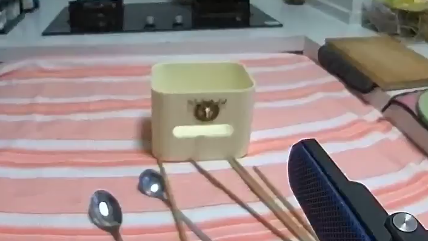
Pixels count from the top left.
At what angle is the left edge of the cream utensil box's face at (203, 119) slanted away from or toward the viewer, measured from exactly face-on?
8 deg toward
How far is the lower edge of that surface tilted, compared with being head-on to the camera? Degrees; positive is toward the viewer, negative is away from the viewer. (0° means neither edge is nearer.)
-29
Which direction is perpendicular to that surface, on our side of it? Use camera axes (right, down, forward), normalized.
x=0.14, y=0.48, z=-0.86
